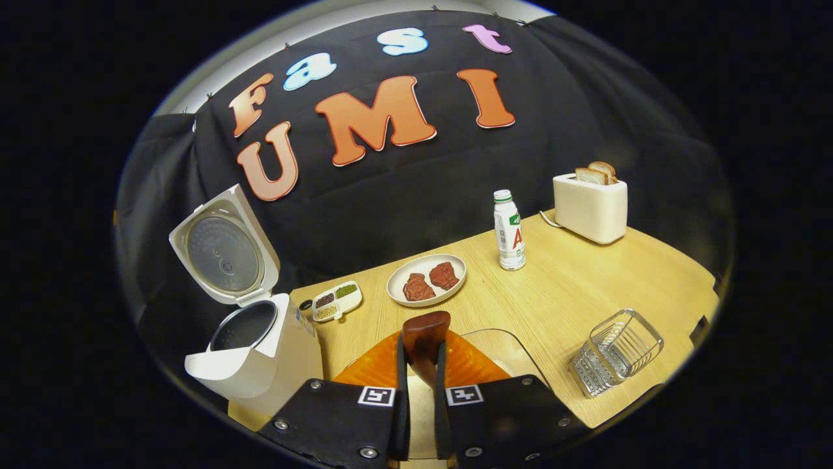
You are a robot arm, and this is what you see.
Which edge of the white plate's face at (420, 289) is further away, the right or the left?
Left.

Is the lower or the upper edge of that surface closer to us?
Lower.

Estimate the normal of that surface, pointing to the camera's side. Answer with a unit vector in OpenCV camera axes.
x=-0.32, y=-0.88, z=-0.34

